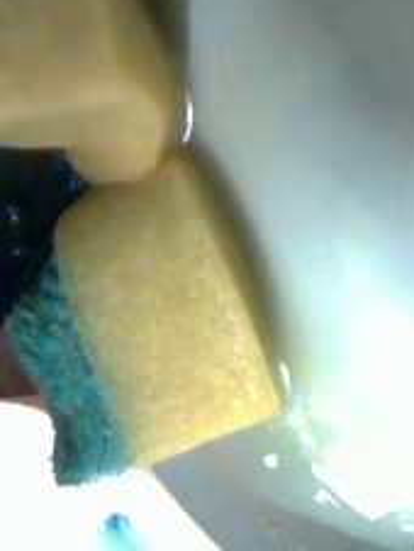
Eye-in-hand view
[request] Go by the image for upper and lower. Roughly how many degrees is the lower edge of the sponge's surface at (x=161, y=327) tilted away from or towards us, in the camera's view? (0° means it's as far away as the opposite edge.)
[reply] Away by 7°.
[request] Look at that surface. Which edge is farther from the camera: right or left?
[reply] Left.
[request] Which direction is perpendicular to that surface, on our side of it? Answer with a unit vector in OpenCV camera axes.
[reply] x=-0.25, y=0.06, z=-0.97
